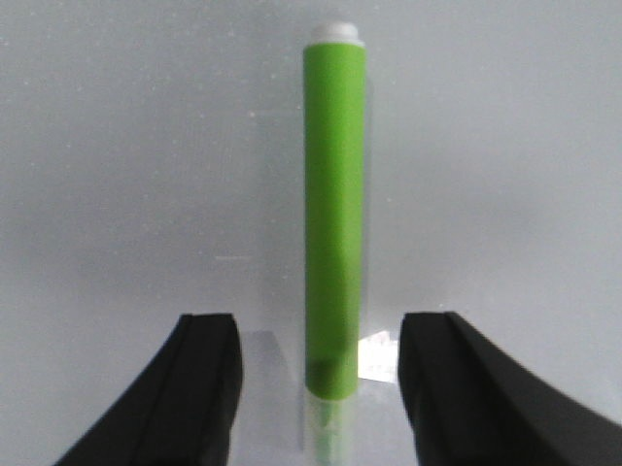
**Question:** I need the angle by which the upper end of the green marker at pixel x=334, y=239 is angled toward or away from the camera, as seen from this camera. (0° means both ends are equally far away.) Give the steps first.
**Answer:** Ends: upper x=337, y=22; lower x=331, y=465
Axis, lower to upper (right, down, forward): x=0.00, y=-0.97, z=-0.23
Result: 17° toward the camera

